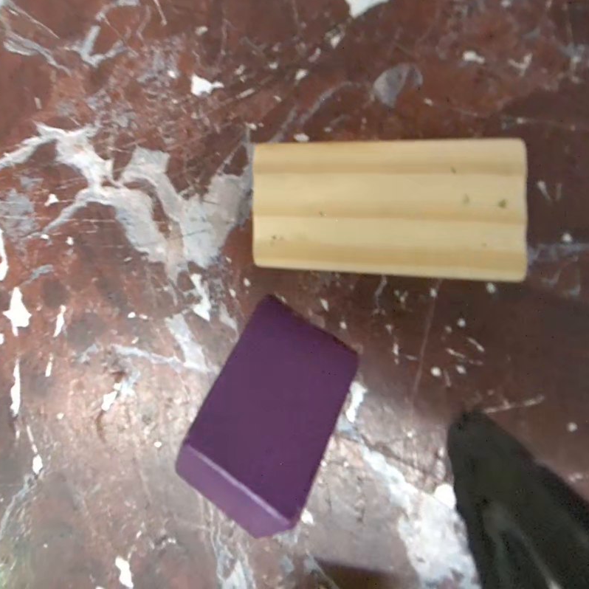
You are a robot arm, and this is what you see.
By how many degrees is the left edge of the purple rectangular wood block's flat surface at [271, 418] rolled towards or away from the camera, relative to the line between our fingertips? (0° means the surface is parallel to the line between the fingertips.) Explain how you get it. Normal (right, down, forward): (0.25, -0.42, -0.87)
Line between the fingertips: (0.98, -0.03, 0.20)
Result: 5 deg towards the camera
